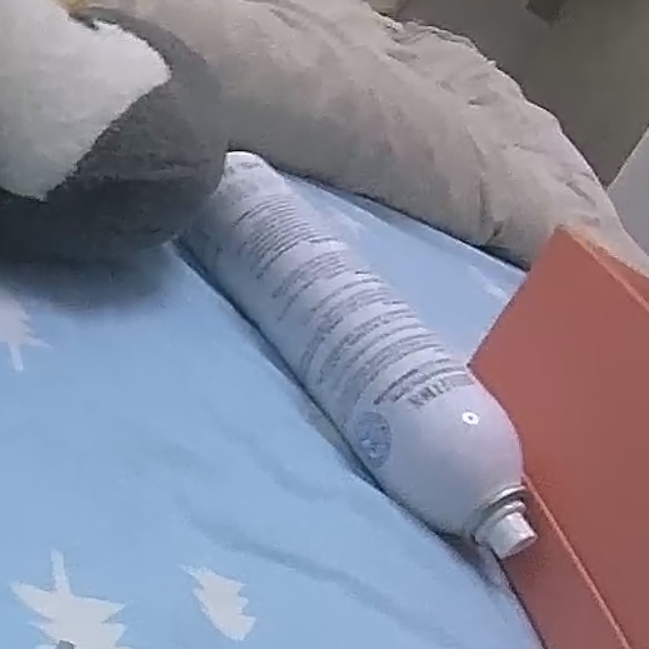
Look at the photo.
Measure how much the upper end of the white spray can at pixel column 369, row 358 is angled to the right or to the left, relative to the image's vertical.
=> 40 degrees to the left
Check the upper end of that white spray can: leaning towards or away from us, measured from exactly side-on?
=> away from us
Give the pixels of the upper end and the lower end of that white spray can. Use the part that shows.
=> column 204, row 176 and column 519, row 552
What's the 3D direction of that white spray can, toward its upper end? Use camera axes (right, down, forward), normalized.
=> x=-0.55, y=-0.65, z=0.52
